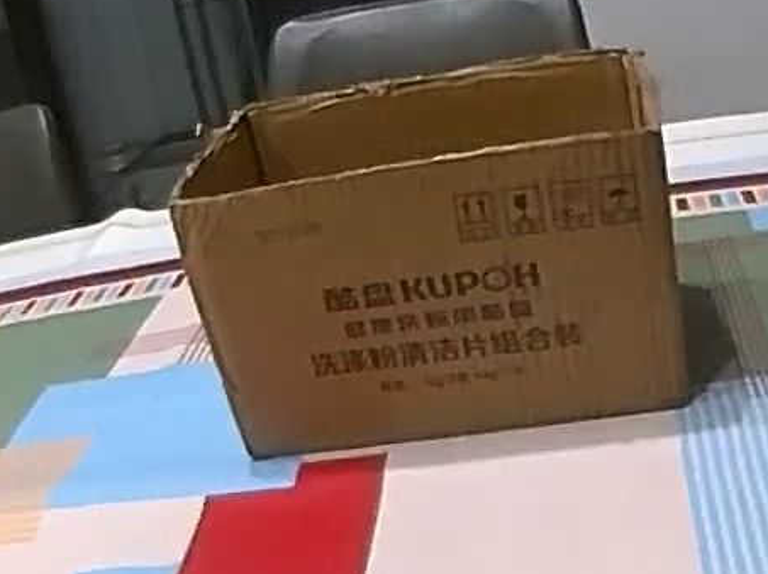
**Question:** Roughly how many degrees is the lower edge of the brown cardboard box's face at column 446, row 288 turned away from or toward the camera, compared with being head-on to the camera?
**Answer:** away from the camera by 29 deg

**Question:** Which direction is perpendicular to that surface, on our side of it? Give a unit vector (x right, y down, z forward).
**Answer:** [-0.14, 0.48, -0.87]

